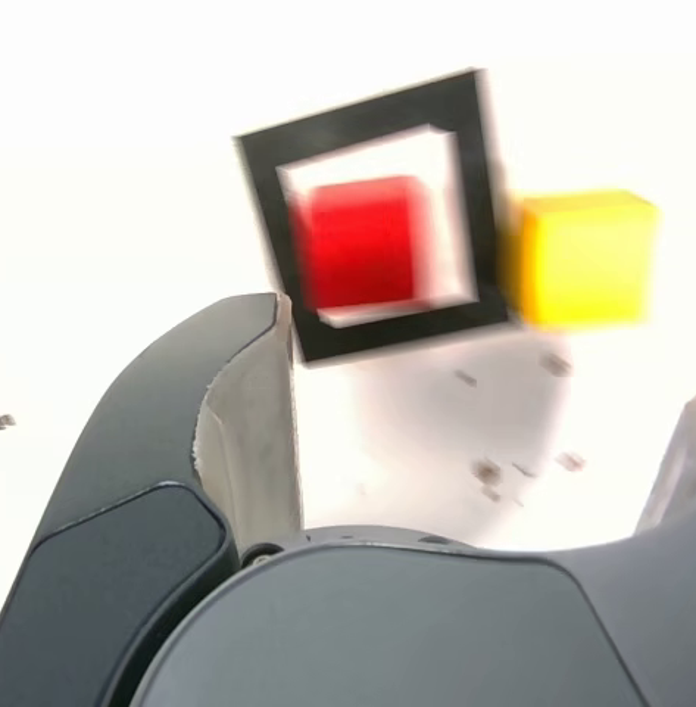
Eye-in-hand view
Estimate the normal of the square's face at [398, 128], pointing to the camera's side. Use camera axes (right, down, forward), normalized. x=-0.03, y=0.46, z=-0.89
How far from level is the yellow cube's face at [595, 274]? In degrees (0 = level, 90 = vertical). 2 deg.
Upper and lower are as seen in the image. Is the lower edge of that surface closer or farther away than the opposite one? Farther away.
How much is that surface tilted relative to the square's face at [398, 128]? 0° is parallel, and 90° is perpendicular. 2 deg.
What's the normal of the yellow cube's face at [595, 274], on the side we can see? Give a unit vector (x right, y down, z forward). x=-0.03, y=0.43, z=-0.90
